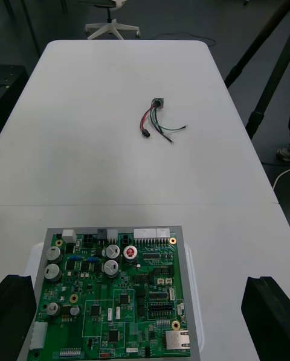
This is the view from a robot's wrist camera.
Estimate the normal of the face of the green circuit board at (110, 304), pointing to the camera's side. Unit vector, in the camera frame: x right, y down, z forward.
(0.04, -0.57, -0.82)
